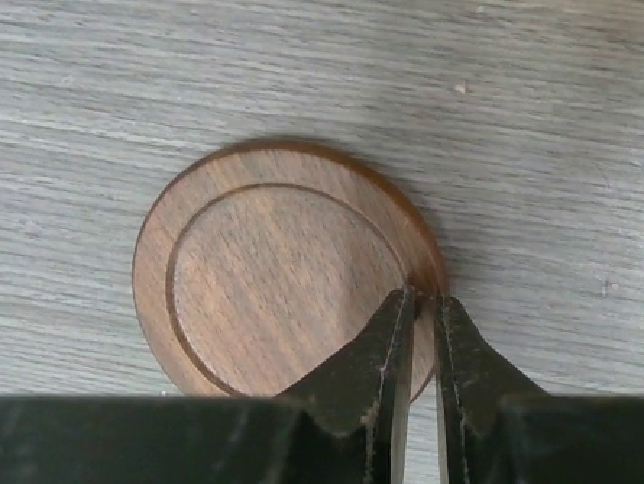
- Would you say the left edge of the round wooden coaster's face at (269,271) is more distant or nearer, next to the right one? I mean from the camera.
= more distant
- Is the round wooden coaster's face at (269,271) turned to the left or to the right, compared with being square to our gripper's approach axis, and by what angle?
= left by 5°
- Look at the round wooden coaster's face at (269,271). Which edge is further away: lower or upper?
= lower
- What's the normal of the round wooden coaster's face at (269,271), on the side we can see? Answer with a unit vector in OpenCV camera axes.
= x=-0.25, y=0.31, z=-0.92
